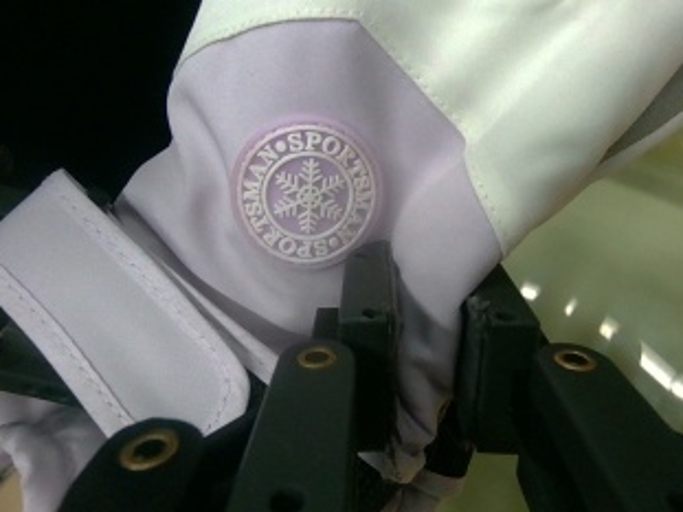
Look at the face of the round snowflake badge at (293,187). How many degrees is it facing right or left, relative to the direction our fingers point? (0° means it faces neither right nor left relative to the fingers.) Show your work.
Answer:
Normal (right, down, forward): [-0.06, 0.17, -0.98]
Fingers: [0.05, -0.29, 0.95]
Result: 1 degree left.
